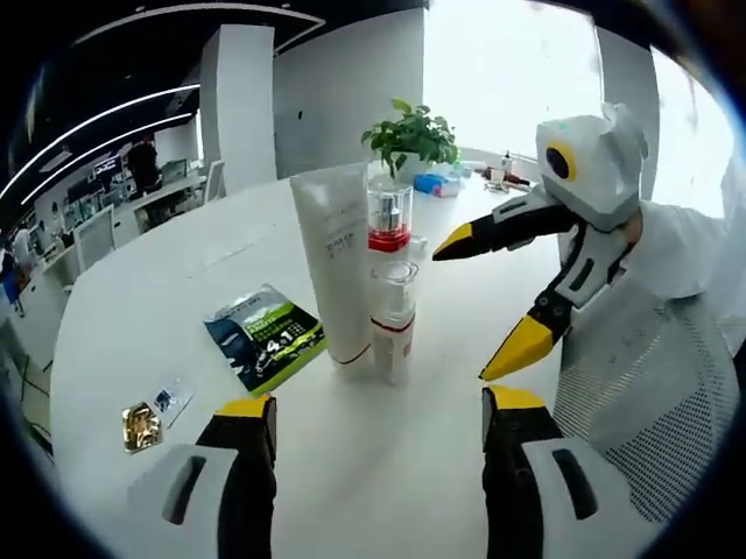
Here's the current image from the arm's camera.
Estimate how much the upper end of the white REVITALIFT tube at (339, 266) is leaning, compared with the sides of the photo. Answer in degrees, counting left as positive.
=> 6
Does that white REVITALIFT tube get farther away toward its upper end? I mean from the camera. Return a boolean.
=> False
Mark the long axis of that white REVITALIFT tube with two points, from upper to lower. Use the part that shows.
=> (330, 166) and (352, 366)
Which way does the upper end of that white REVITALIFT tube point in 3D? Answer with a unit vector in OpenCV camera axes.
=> [-0.03, -0.85, -0.53]
